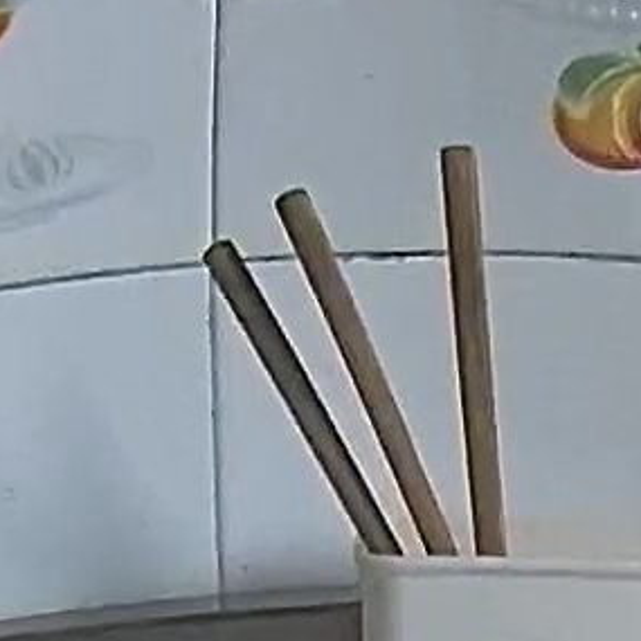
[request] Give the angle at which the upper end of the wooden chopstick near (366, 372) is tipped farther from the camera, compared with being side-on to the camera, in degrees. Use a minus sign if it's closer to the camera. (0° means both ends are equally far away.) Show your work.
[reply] Ends: upper (288, 190); lower (443, 557)
Axis, lower to upper (right, down, forward): x=-0.36, y=-0.84, z=-0.40
Result: -27
